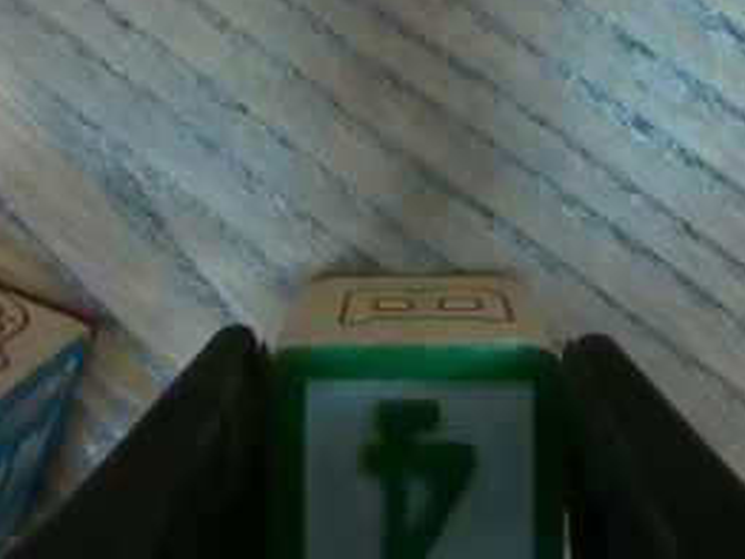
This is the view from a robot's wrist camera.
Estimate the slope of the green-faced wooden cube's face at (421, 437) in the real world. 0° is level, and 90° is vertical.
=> 4 degrees
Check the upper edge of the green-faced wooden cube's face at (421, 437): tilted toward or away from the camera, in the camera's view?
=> Toward
